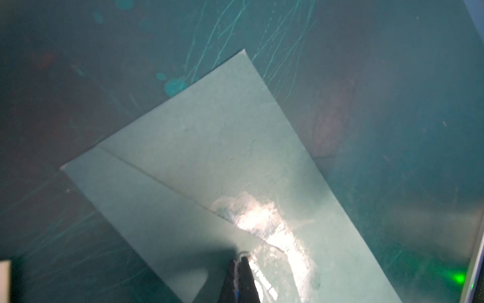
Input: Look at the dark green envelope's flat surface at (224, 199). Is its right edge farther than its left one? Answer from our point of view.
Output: Yes.
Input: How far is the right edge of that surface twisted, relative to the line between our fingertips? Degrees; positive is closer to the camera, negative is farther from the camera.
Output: -19
